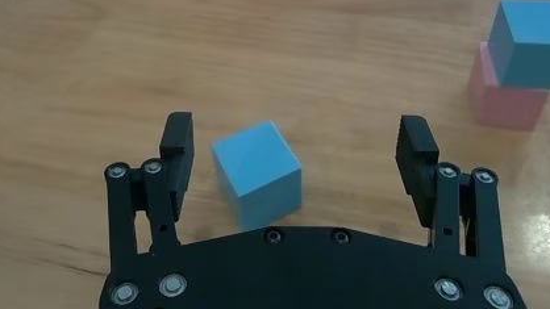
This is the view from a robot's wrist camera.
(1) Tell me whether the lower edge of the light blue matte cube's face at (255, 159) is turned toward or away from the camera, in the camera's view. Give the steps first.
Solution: Normal (right, down, forward): [-0.04, -0.58, -0.81]
Result: toward
